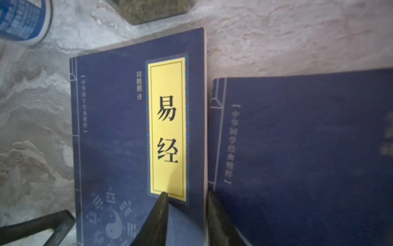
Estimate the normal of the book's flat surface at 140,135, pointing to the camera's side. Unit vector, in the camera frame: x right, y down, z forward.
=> [-0.31, 0.03, -0.95]
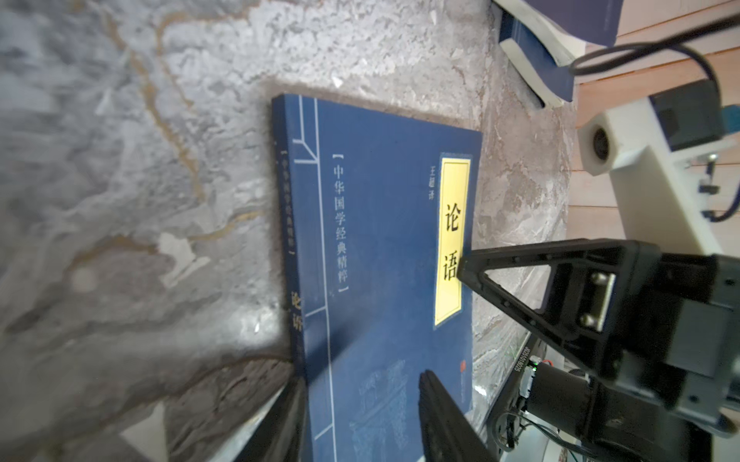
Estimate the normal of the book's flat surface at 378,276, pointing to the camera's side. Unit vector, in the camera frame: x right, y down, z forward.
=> [0.68, 0.09, -0.72]
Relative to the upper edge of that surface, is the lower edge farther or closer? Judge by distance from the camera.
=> Farther.
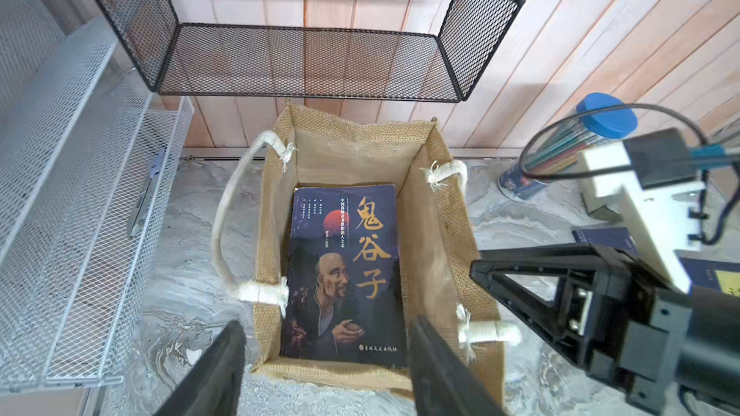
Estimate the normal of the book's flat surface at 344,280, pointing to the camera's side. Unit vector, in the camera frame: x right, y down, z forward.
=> [0.08, -0.41, -0.91]
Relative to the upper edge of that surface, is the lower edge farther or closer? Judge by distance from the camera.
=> Closer.
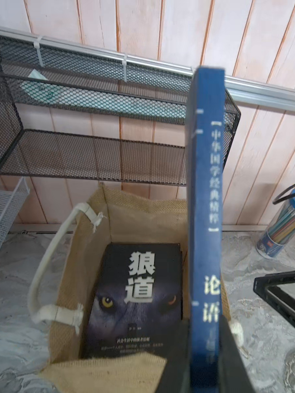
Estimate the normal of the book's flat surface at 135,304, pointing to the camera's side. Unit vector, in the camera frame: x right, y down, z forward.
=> [-0.06, -0.69, -0.72]
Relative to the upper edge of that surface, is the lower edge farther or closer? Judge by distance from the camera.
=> Closer.
